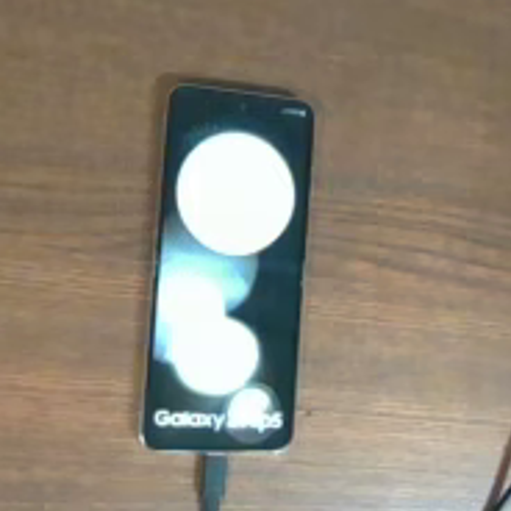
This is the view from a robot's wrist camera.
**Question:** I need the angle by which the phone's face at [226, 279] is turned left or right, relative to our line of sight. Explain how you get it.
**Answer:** Normal (right, down, forward): x=0.27, y=-0.01, z=-0.96
Result: 14° right

